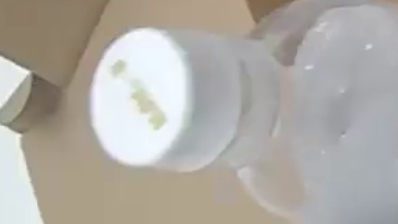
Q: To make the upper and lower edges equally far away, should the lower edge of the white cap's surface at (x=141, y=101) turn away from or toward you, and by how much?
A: turn it away from me by 4 degrees
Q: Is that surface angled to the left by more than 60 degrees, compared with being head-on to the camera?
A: no
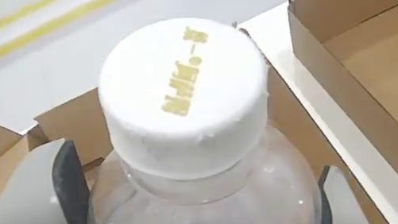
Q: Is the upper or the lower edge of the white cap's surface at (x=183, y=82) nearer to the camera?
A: lower
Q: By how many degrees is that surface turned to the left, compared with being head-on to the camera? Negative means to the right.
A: 6
